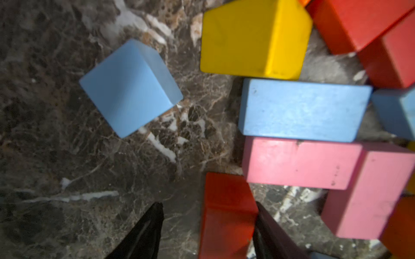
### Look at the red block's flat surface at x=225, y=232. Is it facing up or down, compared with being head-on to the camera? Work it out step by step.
Normal (right, down, forward): [0.00, 0.29, -0.96]
Result: Down

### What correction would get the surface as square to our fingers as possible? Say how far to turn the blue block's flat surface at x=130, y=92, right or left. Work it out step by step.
Normal (right, down, forward): [-0.01, 0.31, -0.95]
Fingers: [-0.02, -0.47, 0.88]
Result: Turn it 2° right

